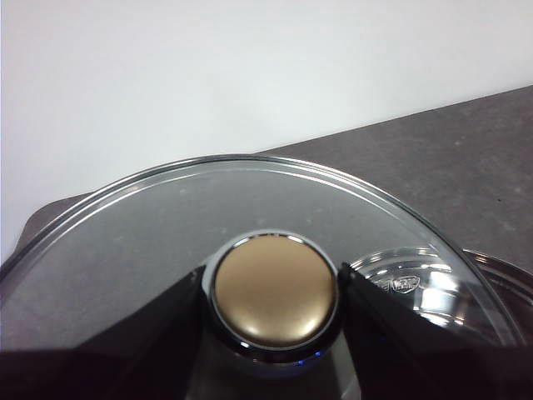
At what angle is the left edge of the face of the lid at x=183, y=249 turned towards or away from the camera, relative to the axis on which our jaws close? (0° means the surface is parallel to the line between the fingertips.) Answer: 1° towards
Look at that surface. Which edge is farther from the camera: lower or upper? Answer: upper
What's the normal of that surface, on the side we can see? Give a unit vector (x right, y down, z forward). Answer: [0.00, -0.60, -0.80]
